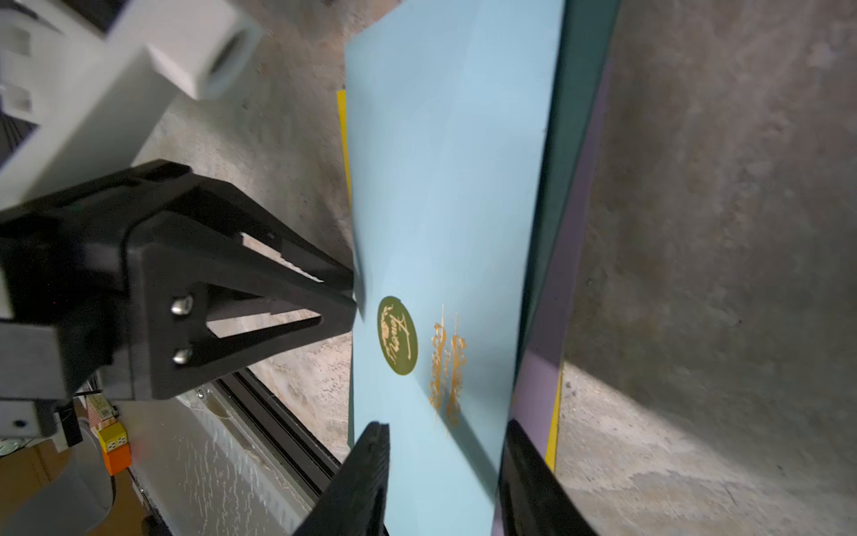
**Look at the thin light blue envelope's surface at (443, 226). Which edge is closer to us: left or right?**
right

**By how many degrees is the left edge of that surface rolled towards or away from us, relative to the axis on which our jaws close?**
away by 48 deg

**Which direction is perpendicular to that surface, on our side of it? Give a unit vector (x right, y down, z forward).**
(-0.77, 0.12, -0.63)

